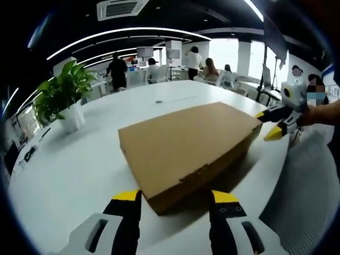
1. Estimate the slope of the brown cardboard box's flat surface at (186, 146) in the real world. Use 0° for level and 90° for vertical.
1 deg.
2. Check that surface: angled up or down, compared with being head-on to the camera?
Up.
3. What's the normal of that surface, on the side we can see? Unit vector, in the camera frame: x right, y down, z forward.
[-0.05, -0.84, -0.54]
